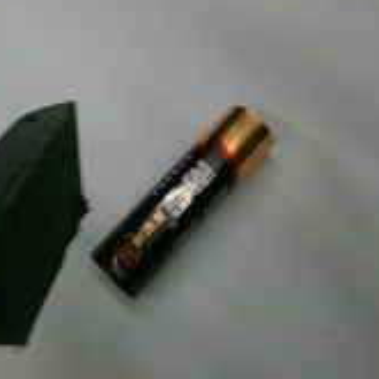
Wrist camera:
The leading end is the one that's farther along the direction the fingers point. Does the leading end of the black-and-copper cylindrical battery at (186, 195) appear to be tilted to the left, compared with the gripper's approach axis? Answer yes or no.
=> No
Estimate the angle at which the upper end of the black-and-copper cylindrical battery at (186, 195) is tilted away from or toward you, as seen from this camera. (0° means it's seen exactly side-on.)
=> 9 deg away from me
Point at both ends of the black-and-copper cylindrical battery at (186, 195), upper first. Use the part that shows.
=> (258, 118) and (109, 277)
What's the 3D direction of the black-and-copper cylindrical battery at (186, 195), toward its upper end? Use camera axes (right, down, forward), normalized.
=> x=0.68, y=-0.71, z=0.16
